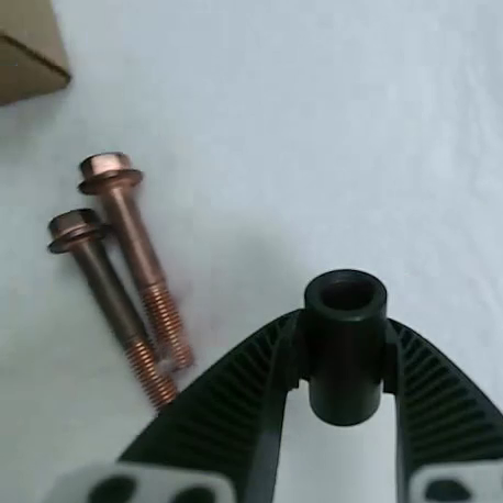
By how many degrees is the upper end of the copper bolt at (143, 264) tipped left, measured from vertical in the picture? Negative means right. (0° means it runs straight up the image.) 22
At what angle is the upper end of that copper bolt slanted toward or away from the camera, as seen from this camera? 5° away from the camera
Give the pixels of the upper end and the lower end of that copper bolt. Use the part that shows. (99, 154) and (184, 368)
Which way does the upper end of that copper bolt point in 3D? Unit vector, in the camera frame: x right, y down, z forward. (-0.35, -0.94, 0.04)
